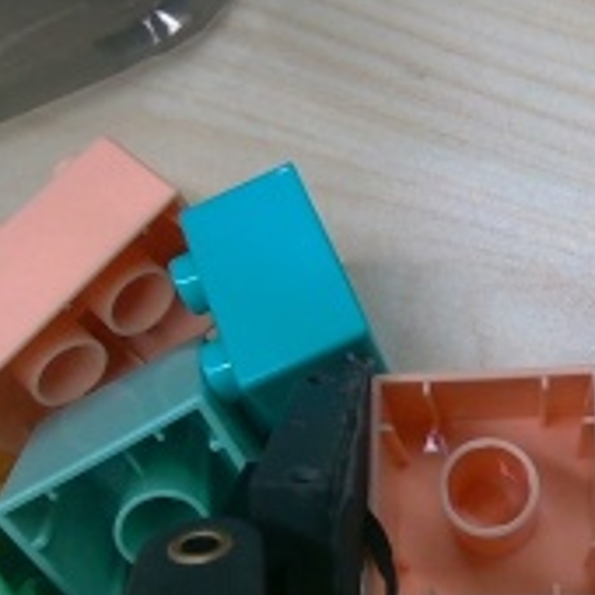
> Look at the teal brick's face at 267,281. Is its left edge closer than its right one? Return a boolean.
False
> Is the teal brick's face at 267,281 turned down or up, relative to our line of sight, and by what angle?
Up by 28 degrees.
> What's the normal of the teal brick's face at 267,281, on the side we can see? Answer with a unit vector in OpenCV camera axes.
[-0.28, -0.42, -0.86]
